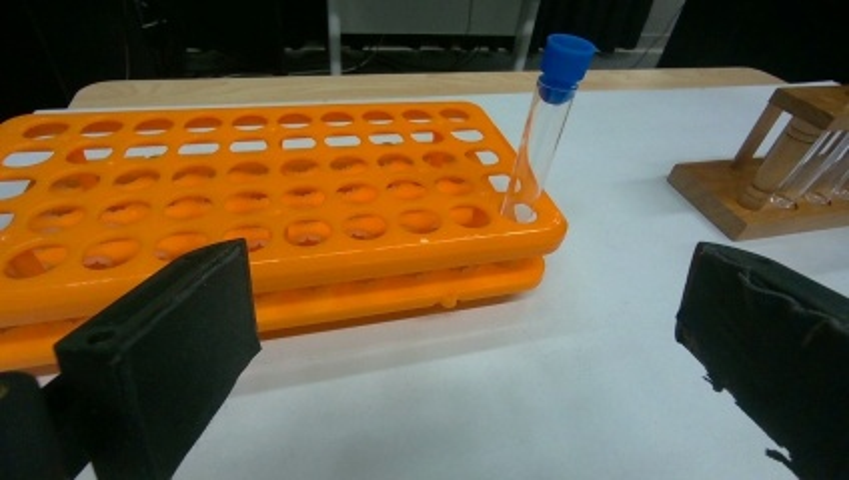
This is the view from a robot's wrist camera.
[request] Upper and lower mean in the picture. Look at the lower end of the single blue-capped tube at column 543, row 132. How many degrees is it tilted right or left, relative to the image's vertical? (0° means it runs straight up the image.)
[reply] 17° left
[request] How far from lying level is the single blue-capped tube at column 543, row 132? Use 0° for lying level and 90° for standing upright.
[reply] 90°
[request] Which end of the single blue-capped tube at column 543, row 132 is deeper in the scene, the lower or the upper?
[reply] lower
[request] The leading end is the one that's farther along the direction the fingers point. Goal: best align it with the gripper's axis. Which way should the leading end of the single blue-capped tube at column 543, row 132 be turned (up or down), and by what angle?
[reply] turn it 65° up
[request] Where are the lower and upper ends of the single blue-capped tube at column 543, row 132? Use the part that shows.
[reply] column 516, row 218 and column 573, row 35
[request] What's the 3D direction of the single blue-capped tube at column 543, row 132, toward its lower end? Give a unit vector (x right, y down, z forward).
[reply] (-0.10, 0.73, 0.68)
